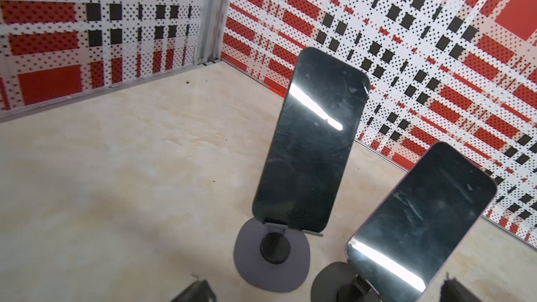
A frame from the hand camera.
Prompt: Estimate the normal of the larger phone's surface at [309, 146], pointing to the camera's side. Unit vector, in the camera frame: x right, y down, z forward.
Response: (0.07, 0.11, -0.99)

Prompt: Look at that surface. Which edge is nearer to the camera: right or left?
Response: left

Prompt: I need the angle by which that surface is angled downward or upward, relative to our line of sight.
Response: 5° down

